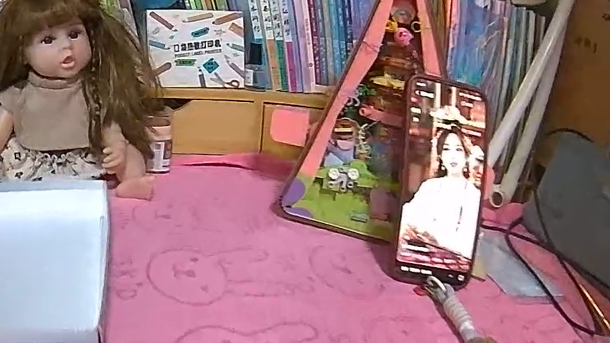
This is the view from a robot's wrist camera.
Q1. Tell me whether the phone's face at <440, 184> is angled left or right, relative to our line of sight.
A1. Right

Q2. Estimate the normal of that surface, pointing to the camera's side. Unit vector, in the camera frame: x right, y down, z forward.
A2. x=0.10, y=0.04, z=-0.99

